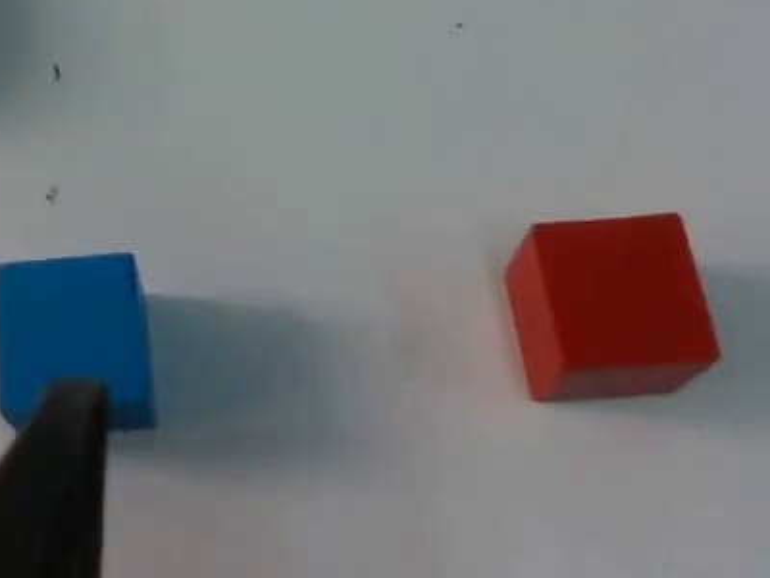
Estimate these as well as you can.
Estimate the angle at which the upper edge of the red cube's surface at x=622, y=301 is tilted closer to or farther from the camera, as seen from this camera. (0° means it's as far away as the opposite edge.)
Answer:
19 degrees farther
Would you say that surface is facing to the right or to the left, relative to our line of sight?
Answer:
Right
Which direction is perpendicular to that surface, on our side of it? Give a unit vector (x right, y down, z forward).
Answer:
(0.11, -0.32, -0.94)
